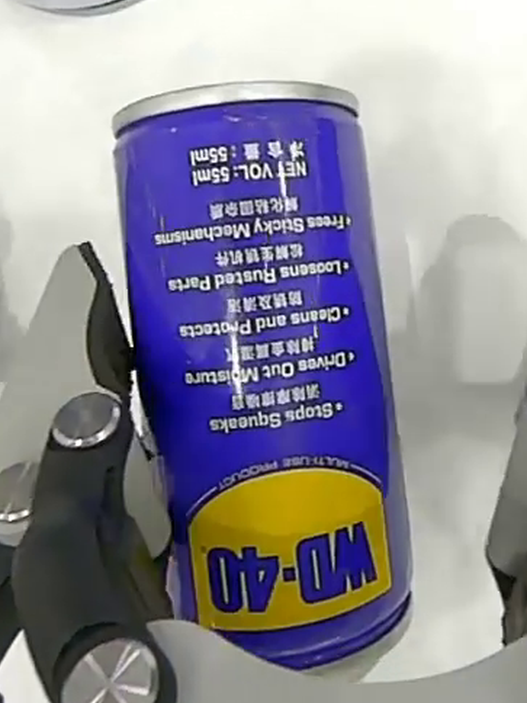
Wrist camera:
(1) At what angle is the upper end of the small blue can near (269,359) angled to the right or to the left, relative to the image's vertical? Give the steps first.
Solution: Ends: upper (234,83); lower (307,669)
Result: 7° left.
